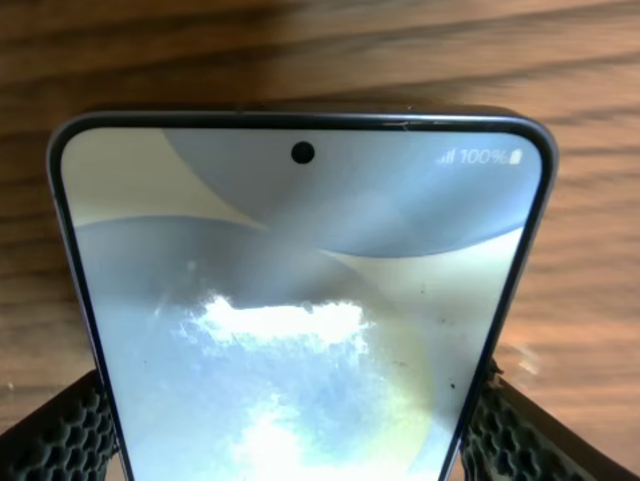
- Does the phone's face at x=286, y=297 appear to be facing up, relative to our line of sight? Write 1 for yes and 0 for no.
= 0
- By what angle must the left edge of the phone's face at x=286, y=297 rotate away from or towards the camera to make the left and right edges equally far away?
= Turn it away from the camera by 2°.
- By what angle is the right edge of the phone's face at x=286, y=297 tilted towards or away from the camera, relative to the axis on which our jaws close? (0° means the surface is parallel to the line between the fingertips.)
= 0°.
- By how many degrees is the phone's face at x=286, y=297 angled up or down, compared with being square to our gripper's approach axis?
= Down by 2°.
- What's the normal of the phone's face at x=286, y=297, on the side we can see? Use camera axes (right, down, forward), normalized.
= x=0.09, y=0.48, z=-0.87
